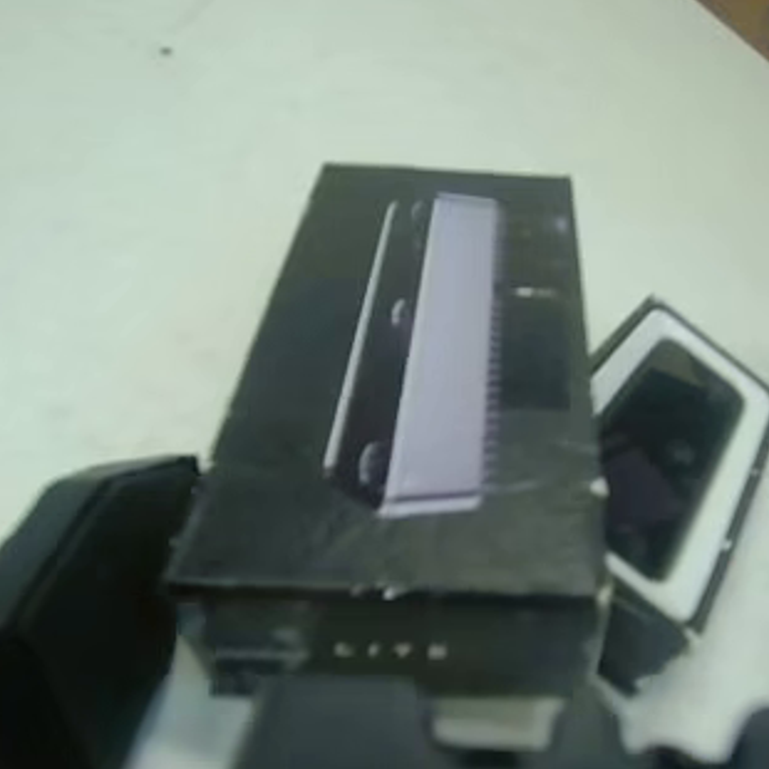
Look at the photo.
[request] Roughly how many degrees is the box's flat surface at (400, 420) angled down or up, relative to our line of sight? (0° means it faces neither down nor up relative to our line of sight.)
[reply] up by 49 deg
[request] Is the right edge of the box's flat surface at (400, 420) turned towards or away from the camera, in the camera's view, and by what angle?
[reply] towards the camera by 4 deg
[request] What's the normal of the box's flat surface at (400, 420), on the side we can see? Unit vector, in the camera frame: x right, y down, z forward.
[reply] x=-0.06, y=-0.79, z=-0.62
